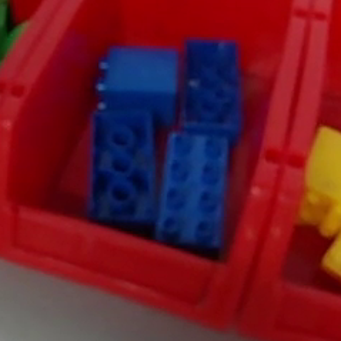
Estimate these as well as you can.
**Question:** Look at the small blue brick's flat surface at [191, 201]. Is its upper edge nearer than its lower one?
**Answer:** No

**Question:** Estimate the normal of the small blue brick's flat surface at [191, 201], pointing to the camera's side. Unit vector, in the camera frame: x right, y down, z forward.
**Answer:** (-0.01, -0.55, -0.83)

